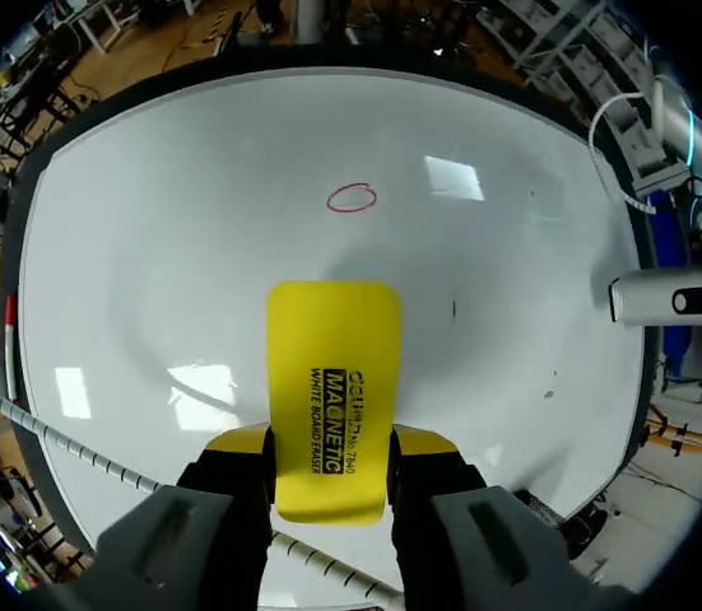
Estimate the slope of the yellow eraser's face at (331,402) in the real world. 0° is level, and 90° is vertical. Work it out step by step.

Normal (right, down, forward): (0.07, -0.06, -1.00)
Up: (0.14, -0.05, -0.99)
Result: 4°.

